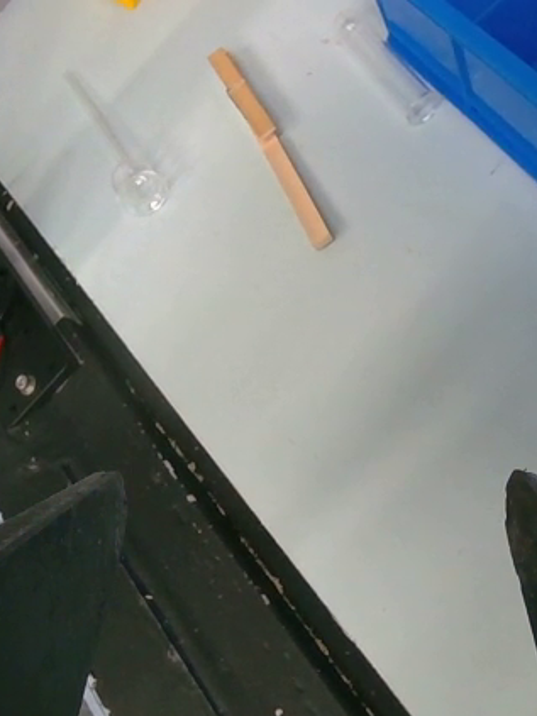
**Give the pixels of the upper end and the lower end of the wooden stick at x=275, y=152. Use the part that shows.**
x=217, y=49 and x=327, y=245

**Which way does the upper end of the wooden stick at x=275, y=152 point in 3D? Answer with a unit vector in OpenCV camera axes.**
x=-0.39, y=-0.82, z=0.41

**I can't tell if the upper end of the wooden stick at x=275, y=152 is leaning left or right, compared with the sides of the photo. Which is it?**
Left

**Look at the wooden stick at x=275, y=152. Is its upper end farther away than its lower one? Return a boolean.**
True

